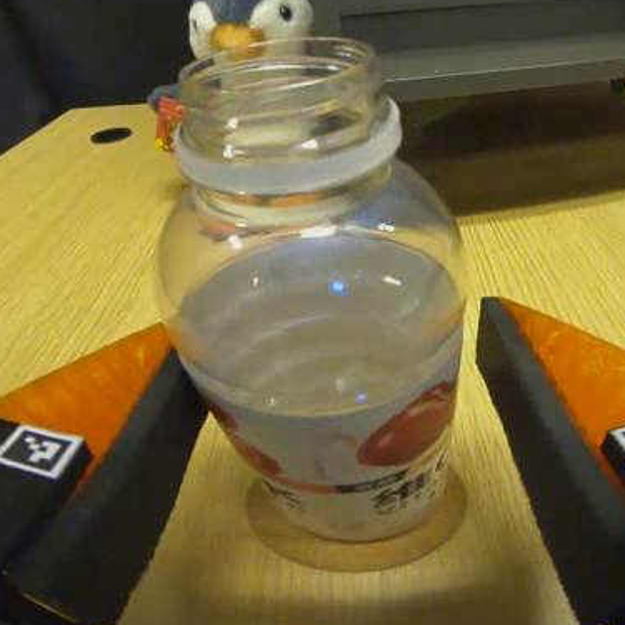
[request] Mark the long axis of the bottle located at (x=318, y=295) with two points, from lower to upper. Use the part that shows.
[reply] (x=376, y=539) and (x=272, y=41)
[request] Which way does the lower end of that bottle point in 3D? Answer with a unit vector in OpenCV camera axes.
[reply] x=0.15, y=0.85, z=0.50
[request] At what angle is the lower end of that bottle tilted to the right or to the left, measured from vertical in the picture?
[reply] 12 degrees right
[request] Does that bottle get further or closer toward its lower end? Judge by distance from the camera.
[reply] further
